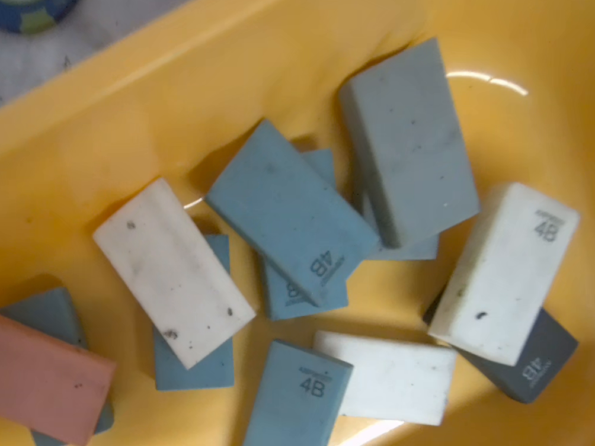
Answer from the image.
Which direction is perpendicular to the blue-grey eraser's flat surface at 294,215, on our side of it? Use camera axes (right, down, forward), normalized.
[0.32, -0.12, -0.94]
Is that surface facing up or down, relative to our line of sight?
Up
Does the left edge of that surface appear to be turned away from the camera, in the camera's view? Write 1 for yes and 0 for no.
0
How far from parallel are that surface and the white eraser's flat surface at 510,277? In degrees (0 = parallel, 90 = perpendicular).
2 deg
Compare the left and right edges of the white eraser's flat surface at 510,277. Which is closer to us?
Left
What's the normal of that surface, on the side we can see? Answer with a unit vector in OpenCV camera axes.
[0.29, -0.11, -0.95]
